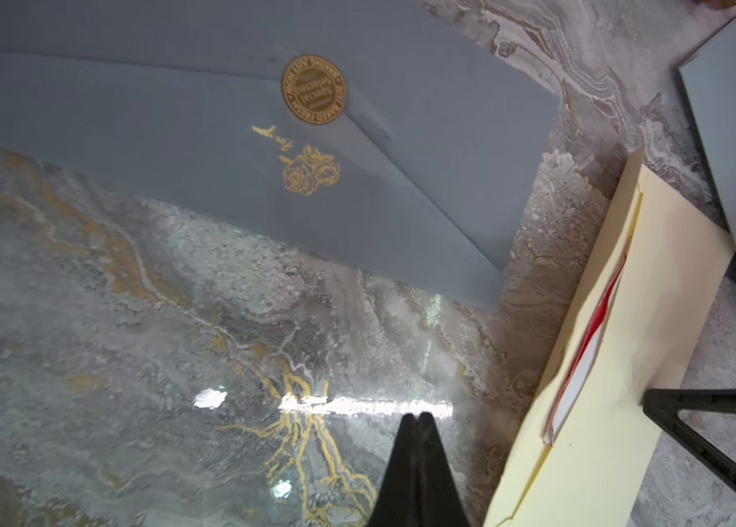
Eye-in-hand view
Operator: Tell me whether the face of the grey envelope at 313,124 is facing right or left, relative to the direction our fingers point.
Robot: right
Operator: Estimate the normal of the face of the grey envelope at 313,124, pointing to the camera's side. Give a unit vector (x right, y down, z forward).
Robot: (0.12, 0.11, -0.99)
